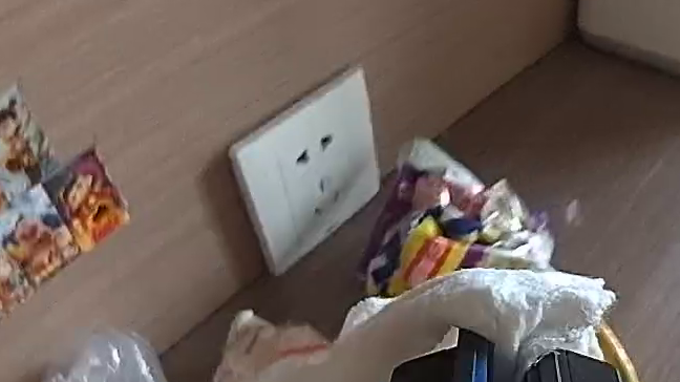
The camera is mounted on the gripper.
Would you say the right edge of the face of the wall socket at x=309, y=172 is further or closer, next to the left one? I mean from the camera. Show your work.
Normal (right, down, forward): [0.68, 0.37, -0.63]
Result: Further
